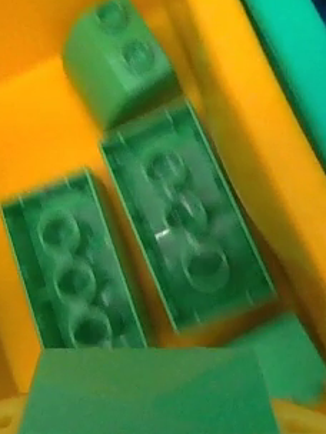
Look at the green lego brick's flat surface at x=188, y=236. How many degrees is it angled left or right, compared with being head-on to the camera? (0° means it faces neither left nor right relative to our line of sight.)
10 degrees left
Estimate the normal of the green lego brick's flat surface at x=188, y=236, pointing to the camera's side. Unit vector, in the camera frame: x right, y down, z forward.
x=-0.21, y=-0.13, z=-0.97
